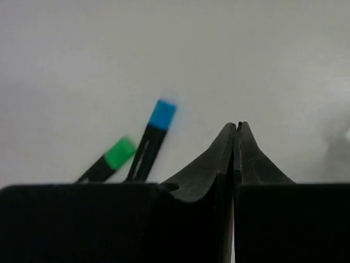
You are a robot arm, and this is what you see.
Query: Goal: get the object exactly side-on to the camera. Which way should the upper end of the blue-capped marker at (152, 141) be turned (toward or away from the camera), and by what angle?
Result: turn it 7 degrees away from the camera
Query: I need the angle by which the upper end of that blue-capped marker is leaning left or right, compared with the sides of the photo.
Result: 22 degrees right
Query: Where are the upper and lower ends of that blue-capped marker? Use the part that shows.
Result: (167, 101) and (135, 183)
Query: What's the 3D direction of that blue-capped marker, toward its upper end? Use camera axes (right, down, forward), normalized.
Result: (0.35, -0.94, -0.07)
